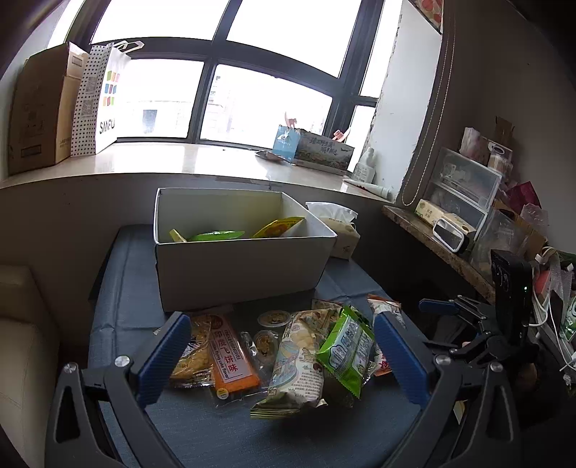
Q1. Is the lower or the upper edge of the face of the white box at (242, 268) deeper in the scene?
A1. The lower edge.

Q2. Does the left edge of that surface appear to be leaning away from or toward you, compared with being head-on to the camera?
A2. Toward me.

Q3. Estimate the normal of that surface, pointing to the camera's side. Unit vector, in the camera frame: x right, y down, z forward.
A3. [0.48, 0.50, -0.72]

